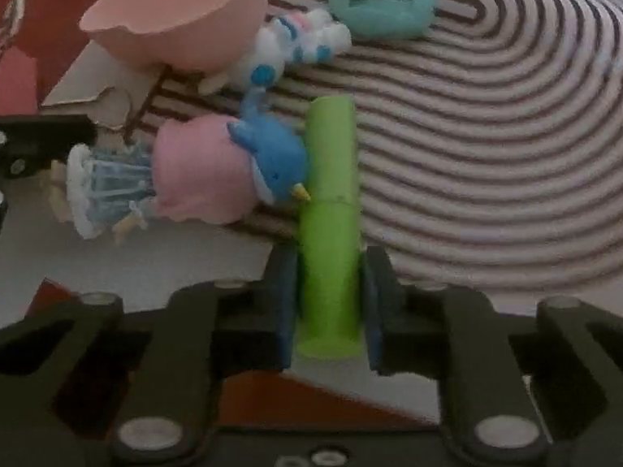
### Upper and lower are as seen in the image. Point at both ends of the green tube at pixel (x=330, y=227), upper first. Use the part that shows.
(x=334, y=95) and (x=327, y=358)

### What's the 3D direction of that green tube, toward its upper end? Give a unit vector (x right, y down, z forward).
(0.04, -0.67, 0.74)

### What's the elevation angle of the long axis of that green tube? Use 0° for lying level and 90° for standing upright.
22 degrees

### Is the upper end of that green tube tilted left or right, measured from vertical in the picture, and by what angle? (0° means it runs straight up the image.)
2 degrees right

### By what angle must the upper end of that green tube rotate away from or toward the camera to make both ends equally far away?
turn it 51 degrees toward the camera

